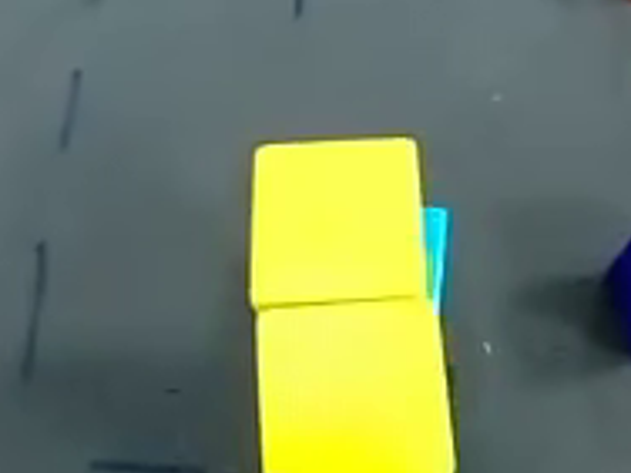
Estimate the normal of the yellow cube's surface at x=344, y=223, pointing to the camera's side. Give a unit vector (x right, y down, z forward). x=-0.08, y=-0.39, z=-0.92
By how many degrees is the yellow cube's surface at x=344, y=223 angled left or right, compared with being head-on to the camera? left by 3°
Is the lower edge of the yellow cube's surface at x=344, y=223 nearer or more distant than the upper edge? nearer
